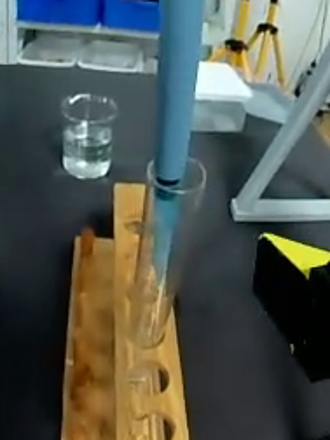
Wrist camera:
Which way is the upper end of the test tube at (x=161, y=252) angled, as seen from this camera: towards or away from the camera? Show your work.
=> Ends: upper (x=177, y=157); lower (x=142, y=346)
Axis, lower to upper (right, down, forward): (0.11, -0.70, -0.71)
Result: Towards
